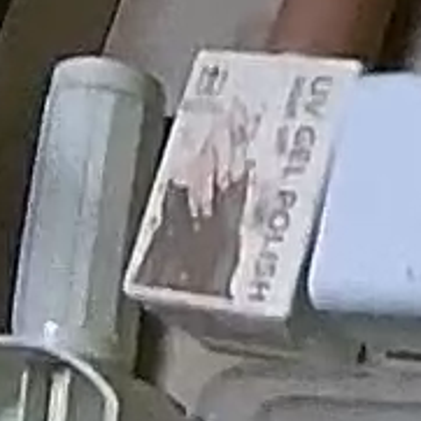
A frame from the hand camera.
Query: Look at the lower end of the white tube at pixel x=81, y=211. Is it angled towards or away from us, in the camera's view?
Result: towards
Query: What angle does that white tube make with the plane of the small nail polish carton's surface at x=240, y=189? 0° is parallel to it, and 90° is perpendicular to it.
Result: 1 degree
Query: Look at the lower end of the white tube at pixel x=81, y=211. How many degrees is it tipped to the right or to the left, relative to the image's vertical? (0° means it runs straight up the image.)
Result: left by 8 degrees
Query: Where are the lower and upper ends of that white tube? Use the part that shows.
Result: x=62, y=364 and x=106, y=57
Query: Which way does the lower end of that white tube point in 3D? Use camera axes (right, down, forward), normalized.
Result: (-0.13, 0.94, -0.33)
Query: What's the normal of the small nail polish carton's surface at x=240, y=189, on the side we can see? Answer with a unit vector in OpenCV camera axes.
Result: (-0.56, -0.36, -0.74)
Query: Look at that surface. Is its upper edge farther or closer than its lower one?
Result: farther
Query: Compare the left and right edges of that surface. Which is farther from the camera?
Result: left
